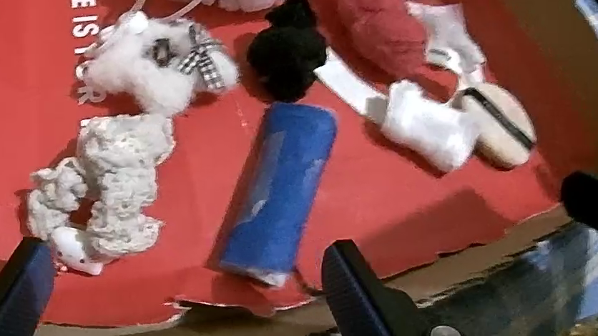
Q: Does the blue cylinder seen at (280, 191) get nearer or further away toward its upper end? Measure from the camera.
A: further away
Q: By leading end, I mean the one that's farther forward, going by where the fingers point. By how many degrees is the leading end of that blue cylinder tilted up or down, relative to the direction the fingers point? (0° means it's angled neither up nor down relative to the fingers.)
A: 42° up
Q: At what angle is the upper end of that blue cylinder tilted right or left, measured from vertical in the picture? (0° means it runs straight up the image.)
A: 16° right
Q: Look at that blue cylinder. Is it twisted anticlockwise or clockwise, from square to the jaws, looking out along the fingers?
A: clockwise
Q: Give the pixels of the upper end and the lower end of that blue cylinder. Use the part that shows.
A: (303, 102) and (254, 279)
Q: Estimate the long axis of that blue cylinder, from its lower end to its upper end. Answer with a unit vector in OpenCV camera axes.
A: (0.21, -0.83, 0.51)
